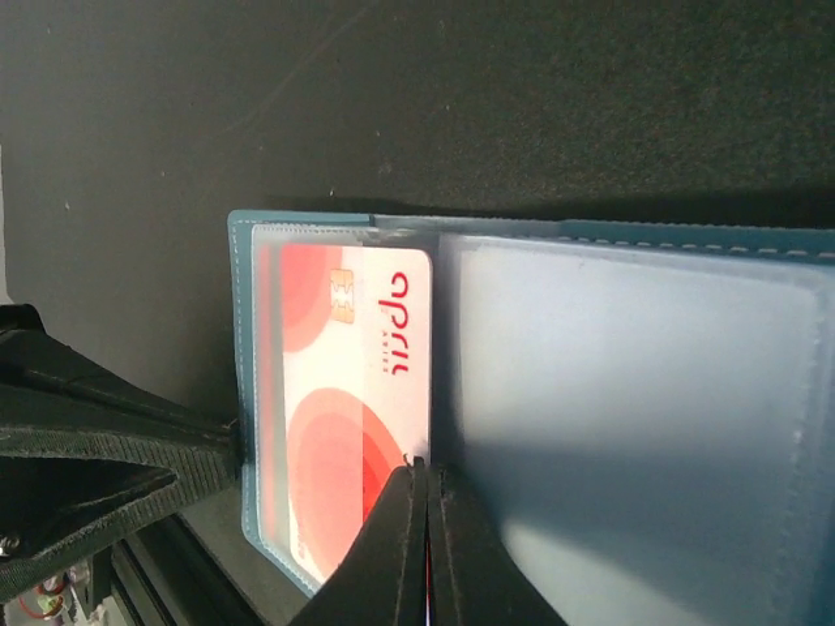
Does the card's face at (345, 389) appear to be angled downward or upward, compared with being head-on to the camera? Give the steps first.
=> Normal (right, down, forward): (-0.70, 0.10, -0.70)
Result: Downward.
